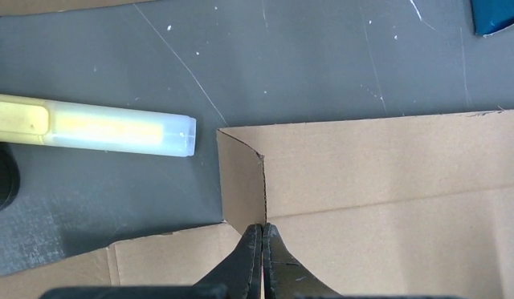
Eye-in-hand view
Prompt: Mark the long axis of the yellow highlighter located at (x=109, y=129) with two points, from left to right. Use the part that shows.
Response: (x=0, y=117) and (x=195, y=139)

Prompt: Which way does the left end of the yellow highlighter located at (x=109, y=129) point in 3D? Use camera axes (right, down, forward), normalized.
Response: [-0.96, -0.11, -0.24]

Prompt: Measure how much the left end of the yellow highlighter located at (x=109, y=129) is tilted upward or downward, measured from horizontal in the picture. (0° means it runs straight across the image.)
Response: 7 deg upward.

